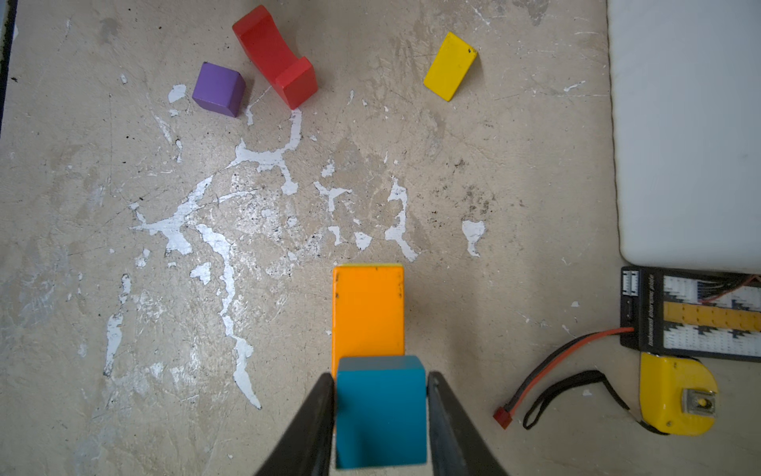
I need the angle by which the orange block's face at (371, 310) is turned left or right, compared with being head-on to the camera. right by 4°
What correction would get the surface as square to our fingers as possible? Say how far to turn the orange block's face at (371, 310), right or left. turn it left by 6°
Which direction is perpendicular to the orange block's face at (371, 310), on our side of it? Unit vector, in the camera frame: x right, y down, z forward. [0.09, -0.10, -0.99]
